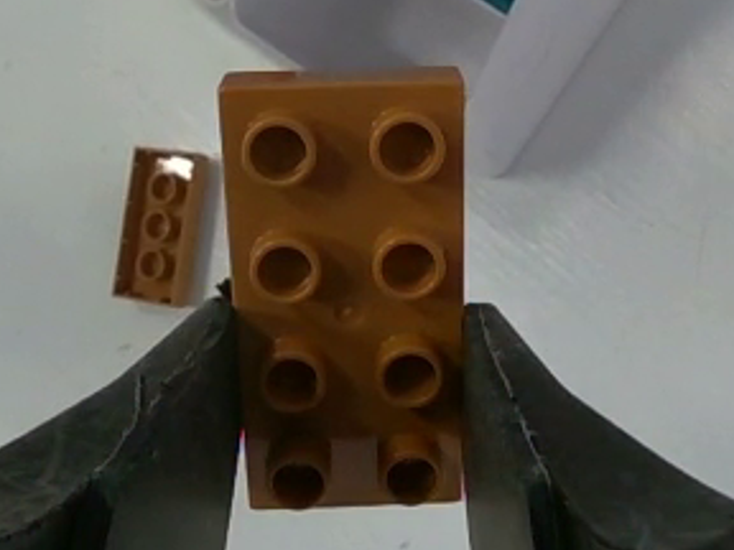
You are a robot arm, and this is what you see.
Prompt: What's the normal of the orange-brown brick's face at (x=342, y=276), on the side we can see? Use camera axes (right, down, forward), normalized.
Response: (-0.02, 0.32, -0.95)

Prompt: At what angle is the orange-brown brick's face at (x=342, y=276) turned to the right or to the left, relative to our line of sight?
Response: to the left by 2 degrees

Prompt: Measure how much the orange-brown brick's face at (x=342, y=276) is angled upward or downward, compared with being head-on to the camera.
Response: downward by 19 degrees

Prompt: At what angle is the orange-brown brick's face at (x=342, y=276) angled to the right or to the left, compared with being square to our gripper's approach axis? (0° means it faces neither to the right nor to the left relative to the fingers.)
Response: to the right by 1 degree

